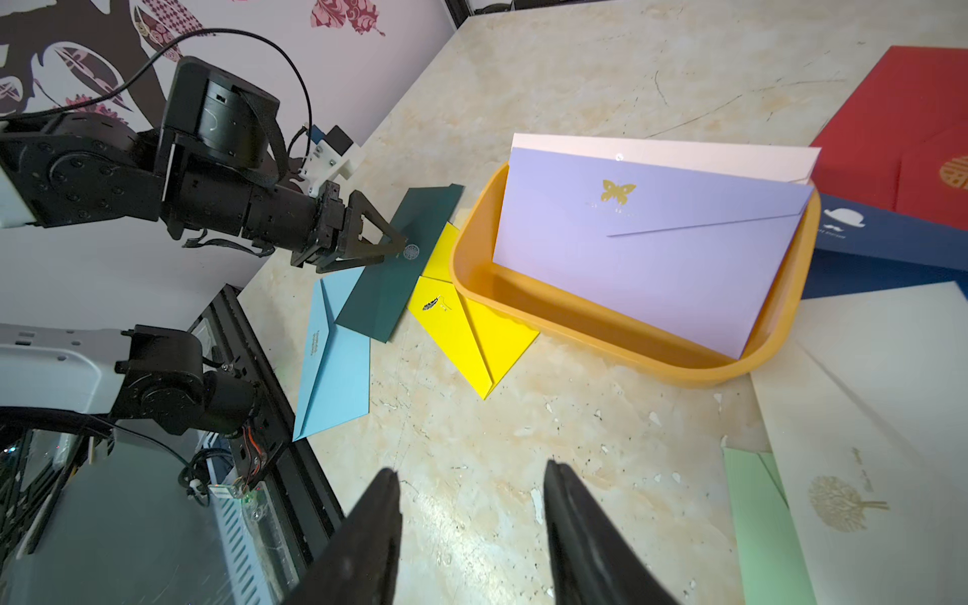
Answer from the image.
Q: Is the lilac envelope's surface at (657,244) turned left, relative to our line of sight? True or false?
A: true
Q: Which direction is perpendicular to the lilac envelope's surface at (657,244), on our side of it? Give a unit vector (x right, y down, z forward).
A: x=-0.63, y=0.19, z=-0.75
